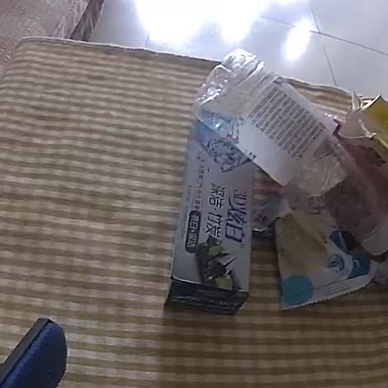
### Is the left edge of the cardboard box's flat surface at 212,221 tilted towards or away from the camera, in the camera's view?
towards

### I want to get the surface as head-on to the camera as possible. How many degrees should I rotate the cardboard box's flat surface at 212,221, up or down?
turn it down by 33°

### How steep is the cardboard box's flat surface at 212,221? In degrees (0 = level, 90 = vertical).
1°

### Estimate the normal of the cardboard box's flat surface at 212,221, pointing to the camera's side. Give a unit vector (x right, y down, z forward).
x=0.18, y=-0.59, z=-0.79

